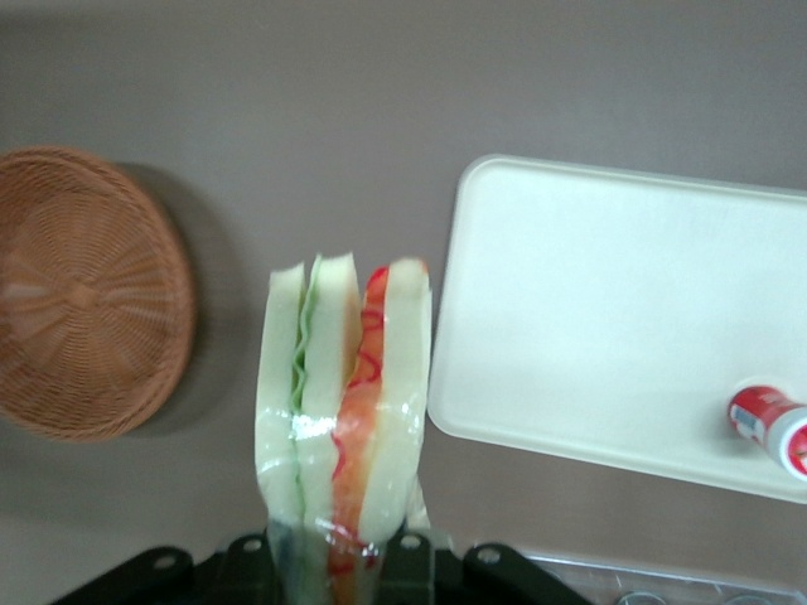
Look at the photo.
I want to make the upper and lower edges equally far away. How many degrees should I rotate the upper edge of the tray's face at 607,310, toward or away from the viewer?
Turn it away from the viewer by 8 degrees

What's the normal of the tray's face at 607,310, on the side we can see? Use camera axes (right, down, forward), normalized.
x=-0.17, y=0.12, z=-0.98

